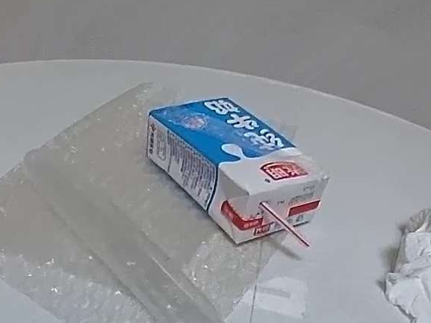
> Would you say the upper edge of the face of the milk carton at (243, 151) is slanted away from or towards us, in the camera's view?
away
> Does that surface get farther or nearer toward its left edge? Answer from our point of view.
nearer
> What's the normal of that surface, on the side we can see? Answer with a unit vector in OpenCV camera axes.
[0.15, -0.82, -0.56]
